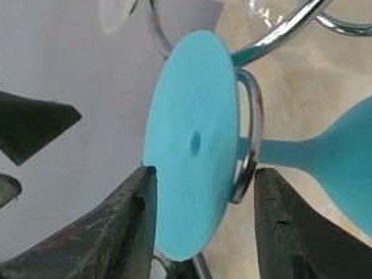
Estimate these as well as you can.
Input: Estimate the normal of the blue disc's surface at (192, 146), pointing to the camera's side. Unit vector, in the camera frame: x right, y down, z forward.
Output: x=-0.90, y=-0.12, z=-0.43
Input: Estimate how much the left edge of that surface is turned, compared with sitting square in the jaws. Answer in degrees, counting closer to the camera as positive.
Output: -61
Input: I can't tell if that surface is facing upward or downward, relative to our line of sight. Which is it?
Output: Up.
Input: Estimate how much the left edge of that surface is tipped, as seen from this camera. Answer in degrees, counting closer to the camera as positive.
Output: -64
